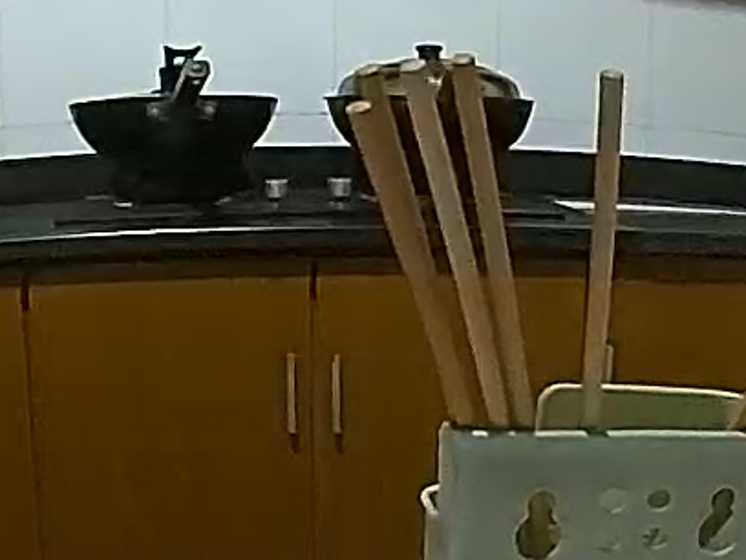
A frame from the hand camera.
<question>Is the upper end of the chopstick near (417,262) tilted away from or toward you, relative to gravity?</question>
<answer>Toward.</answer>
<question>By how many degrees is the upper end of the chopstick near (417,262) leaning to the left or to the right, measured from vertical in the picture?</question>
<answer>18 deg left.</answer>
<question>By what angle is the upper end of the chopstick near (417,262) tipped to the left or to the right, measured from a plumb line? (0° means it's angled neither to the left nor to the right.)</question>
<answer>18 deg left.</answer>
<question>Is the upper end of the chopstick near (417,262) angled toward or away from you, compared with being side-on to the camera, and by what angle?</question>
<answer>34 deg toward.</answer>
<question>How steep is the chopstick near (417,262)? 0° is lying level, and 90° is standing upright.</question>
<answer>57 deg.</answer>
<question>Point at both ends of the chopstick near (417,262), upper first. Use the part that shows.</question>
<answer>(363,98) and (468,428)</answer>
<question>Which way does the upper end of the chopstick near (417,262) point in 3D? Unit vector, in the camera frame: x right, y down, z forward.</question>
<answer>x=-0.27, y=-0.79, z=-0.55</answer>
